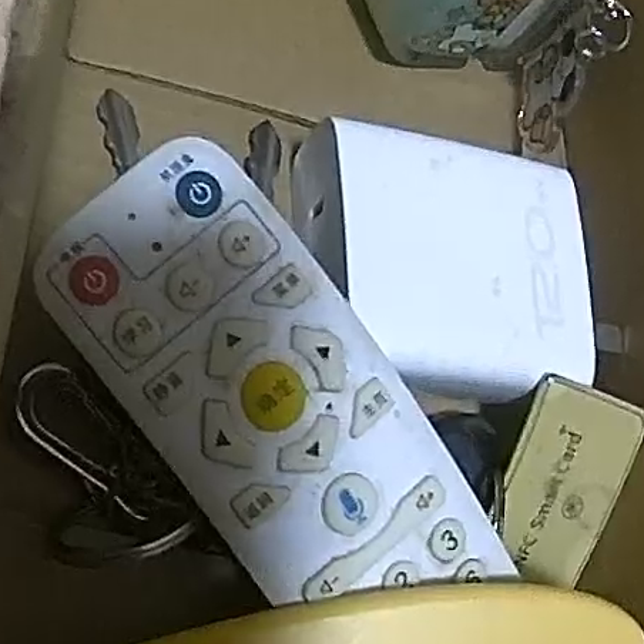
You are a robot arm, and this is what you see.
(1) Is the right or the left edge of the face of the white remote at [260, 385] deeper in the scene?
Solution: Right.
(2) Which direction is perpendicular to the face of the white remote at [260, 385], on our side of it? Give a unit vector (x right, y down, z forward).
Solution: (0.26, -0.14, -0.95)
